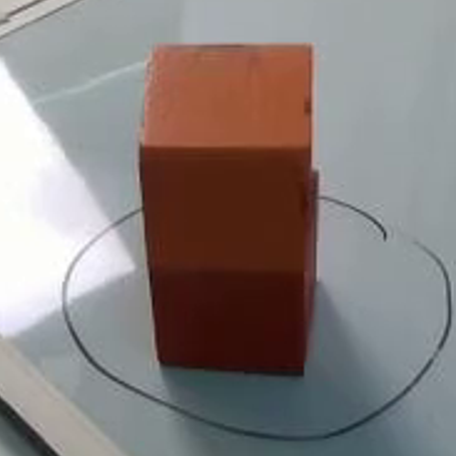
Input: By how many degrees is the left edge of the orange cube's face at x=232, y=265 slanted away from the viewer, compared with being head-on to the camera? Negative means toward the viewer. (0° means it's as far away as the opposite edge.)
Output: 3
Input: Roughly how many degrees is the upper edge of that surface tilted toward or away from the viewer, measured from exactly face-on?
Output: 46 degrees toward
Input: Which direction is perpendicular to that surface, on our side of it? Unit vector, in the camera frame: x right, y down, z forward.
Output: [-0.04, 0.71, -0.71]
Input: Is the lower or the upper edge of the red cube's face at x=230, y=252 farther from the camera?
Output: lower
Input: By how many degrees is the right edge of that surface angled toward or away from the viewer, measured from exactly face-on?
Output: 3 degrees toward
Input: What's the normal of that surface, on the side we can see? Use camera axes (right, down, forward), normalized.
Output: [-0.04, 0.71, -0.70]
